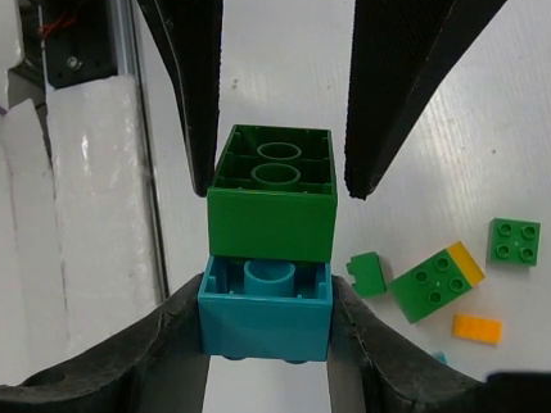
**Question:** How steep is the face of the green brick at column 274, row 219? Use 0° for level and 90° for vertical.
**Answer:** 37°.

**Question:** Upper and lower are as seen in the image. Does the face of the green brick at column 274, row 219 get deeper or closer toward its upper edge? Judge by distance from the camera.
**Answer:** Closer.

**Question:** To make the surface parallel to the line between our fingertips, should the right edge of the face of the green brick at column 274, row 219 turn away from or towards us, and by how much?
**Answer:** Turn it 2° away from us.

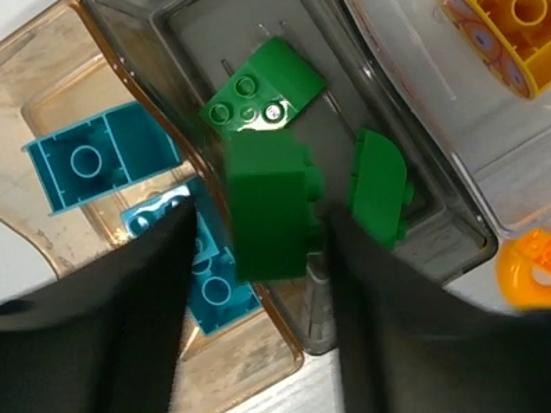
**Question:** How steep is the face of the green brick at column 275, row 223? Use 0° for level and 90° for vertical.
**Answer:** 8°.

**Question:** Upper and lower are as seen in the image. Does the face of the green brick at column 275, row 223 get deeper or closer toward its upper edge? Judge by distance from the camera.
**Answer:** Closer.

